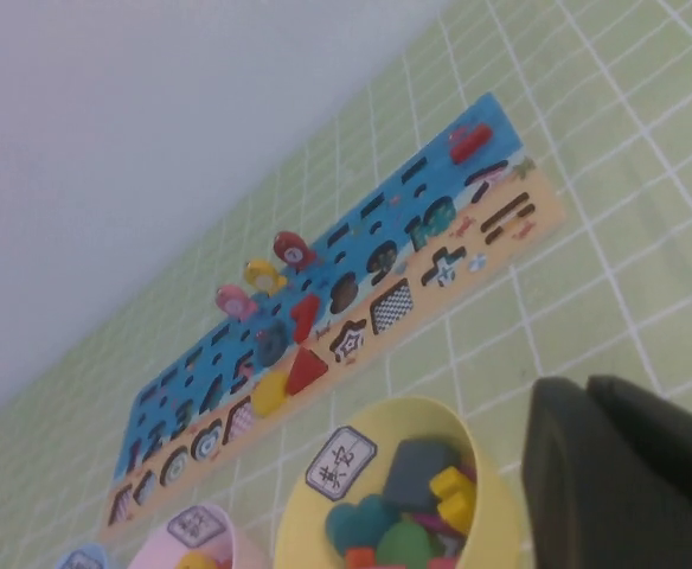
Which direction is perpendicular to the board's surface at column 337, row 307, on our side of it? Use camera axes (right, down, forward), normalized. [-0.70, -0.54, -0.47]
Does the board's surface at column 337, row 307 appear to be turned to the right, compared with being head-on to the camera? No
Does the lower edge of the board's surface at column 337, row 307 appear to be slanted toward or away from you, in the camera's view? Toward me
